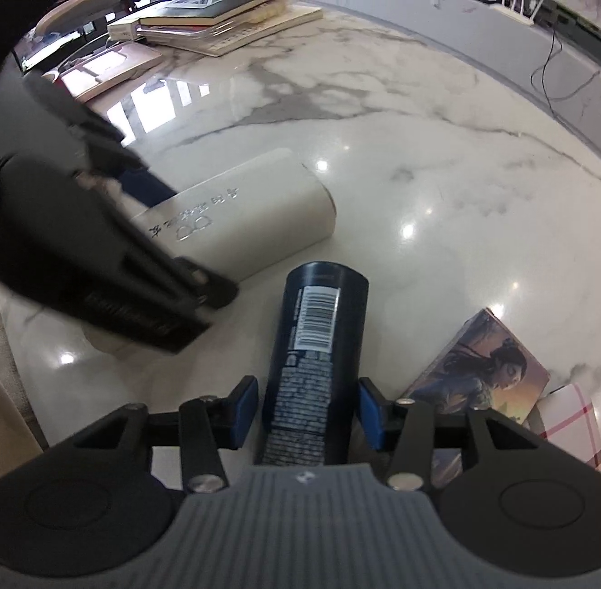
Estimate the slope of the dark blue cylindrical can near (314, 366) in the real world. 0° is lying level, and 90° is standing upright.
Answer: 2 degrees
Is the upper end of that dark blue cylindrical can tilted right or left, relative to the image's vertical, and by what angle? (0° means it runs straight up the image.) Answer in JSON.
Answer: {"direction": "right", "degrees": 8}
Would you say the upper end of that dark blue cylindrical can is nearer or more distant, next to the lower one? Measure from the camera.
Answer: more distant
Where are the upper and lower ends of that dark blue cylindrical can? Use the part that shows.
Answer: (328, 261) and (300, 471)
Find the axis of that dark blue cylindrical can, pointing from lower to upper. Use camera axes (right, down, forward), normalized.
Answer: x=0.14, y=-0.88, z=0.45
